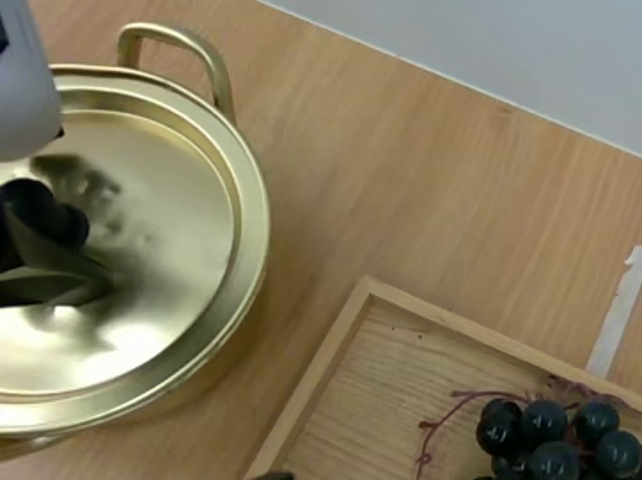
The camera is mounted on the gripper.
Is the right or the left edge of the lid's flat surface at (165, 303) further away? The left edge
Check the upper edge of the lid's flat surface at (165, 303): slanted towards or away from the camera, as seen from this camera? Away
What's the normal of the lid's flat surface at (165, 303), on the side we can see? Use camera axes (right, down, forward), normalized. (-0.13, -0.46, -0.88)
